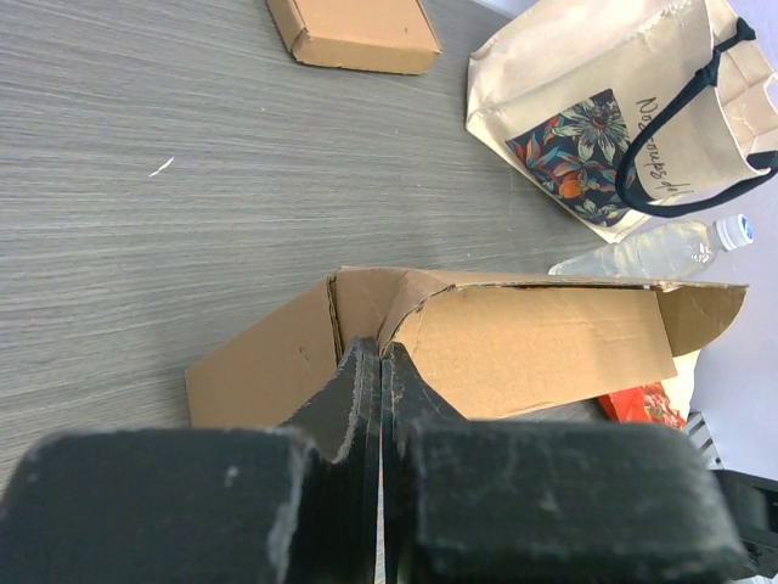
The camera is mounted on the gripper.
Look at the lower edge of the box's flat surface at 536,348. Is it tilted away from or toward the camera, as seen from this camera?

Toward.

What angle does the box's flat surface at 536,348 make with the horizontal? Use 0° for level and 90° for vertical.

4 deg.

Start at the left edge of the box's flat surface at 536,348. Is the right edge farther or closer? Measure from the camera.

Farther.

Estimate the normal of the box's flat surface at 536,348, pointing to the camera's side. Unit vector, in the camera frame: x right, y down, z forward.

(0.58, -0.27, -0.77)

